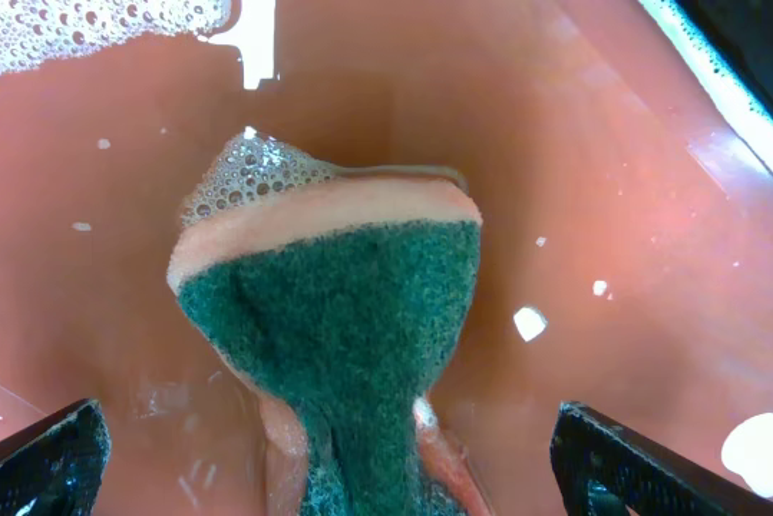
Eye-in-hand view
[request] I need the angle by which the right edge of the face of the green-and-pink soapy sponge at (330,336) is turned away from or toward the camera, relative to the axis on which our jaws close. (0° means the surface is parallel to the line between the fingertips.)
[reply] Toward by 3 degrees.
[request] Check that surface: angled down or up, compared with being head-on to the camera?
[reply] Down.
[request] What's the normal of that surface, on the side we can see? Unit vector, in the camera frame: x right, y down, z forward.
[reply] (0.06, 0.29, -0.96)
